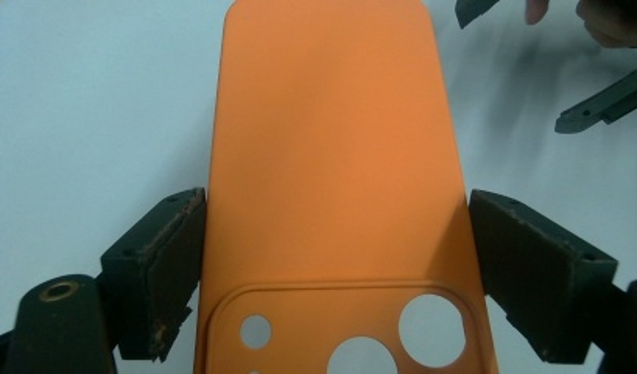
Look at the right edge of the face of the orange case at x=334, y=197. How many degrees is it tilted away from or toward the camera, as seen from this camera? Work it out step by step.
Normal (right, down, forward): (0.04, -0.37, -0.93)
Result: away from the camera by 5°
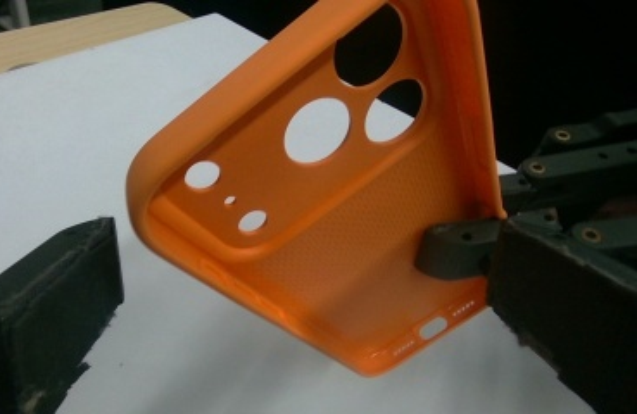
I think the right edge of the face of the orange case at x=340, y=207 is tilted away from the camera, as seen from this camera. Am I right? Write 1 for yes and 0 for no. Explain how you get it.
Normal (right, down, forward): (0.46, 0.58, -0.67)
Result: 1
